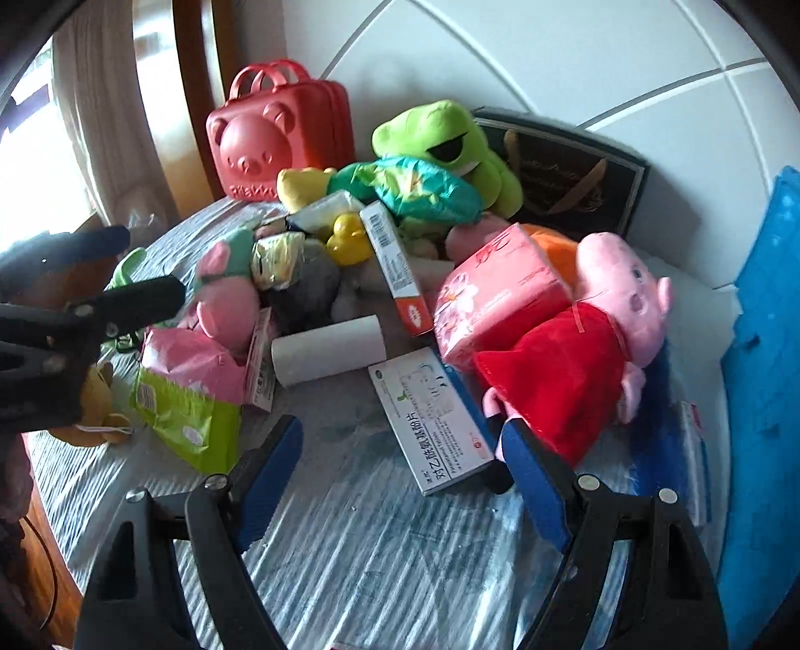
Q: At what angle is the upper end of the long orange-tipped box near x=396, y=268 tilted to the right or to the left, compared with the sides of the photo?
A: 22 deg left.
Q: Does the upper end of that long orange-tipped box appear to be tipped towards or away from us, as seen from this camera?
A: Away.
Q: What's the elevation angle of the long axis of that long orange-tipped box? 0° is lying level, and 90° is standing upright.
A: 34 deg.
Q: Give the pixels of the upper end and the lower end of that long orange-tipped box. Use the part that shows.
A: x=369, y=203 and x=423, y=334
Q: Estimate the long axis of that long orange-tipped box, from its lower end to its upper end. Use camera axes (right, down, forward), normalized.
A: [-0.37, -0.93, 0.09]
